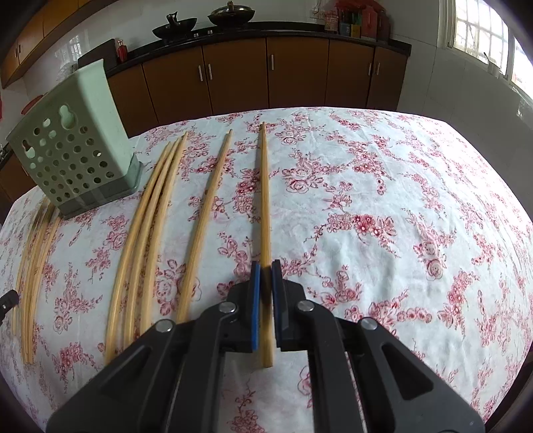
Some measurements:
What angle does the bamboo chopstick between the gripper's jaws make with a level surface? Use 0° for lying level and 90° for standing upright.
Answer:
0°
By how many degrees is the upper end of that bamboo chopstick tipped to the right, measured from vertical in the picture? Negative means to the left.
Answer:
-1
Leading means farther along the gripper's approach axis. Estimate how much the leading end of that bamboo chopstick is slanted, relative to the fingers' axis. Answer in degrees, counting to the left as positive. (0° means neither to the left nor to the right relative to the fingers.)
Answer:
1
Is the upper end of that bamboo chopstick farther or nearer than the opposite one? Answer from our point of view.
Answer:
farther
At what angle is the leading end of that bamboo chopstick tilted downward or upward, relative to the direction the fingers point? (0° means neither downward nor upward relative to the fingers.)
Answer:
upward by 37°
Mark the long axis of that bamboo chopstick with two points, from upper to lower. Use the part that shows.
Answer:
(264, 122) and (267, 367)
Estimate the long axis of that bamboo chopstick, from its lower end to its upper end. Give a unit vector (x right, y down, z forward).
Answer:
(-0.01, -0.78, 0.63)
